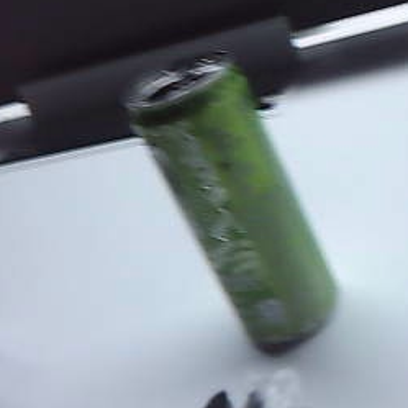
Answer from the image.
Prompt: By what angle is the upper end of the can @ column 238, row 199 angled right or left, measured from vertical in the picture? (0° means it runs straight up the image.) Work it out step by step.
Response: Ends: upper column 176, row 63; lower column 303, row 339
Result: left by 25°

